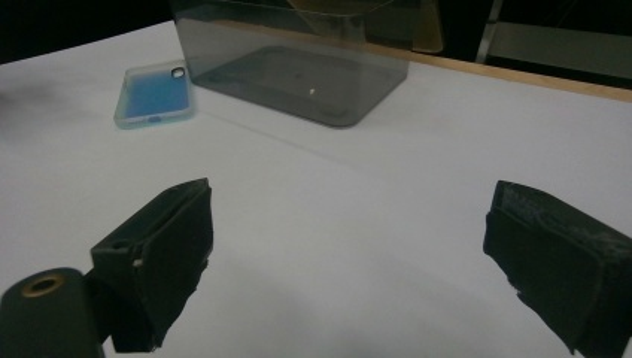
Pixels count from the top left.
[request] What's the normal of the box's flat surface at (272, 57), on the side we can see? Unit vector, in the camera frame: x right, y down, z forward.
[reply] (-0.54, 0.55, -0.63)
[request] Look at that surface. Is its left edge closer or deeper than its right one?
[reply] Deeper.
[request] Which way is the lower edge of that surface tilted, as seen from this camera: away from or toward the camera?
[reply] Away from the camera.
